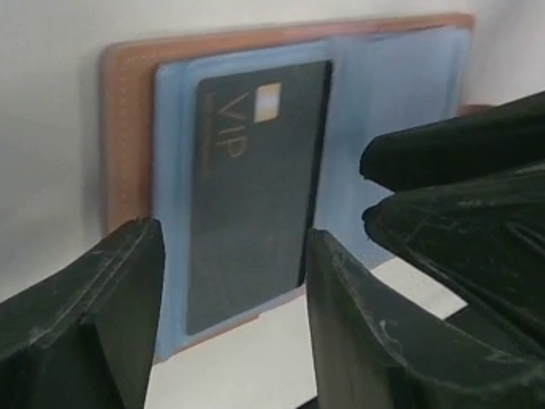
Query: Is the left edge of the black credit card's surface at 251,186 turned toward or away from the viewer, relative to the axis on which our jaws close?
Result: Toward.
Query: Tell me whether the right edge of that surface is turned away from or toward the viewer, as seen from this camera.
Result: Away.
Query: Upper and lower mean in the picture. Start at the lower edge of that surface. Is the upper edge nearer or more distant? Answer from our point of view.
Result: Nearer.
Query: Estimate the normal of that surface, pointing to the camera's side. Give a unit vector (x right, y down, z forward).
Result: [0.66, 0.38, -0.65]
